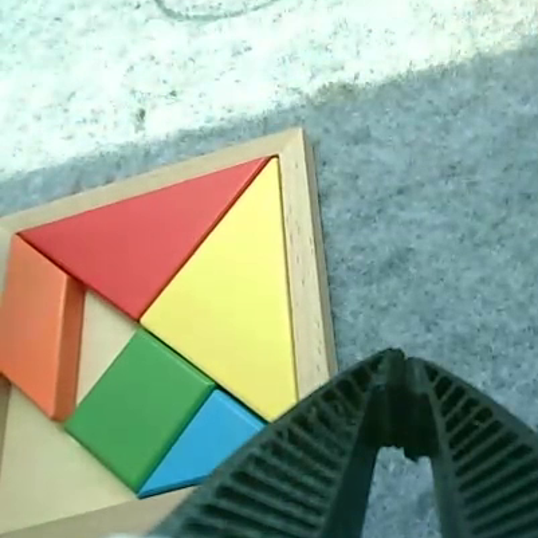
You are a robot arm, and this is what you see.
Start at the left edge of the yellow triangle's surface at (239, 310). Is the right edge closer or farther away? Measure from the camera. closer
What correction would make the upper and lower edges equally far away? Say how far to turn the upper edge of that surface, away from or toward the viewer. turn it toward the viewer by 23°
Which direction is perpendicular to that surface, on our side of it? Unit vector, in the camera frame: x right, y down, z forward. (-0.45, -0.40, -0.80)
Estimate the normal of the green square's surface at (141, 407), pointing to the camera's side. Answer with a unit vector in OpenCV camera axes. (-0.46, -0.37, -0.81)
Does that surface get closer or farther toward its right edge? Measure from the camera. closer
